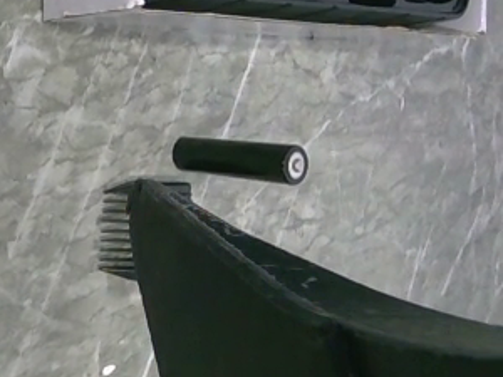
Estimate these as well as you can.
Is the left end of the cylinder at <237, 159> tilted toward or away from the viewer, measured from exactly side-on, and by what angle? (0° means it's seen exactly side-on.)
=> 40 deg away
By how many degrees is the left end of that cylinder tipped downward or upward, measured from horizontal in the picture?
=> 7 deg up
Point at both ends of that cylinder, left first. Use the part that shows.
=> <171, 151> and <307, 168>
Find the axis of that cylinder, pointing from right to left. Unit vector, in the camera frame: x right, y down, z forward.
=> [-0.77, -0.12, 0.62]
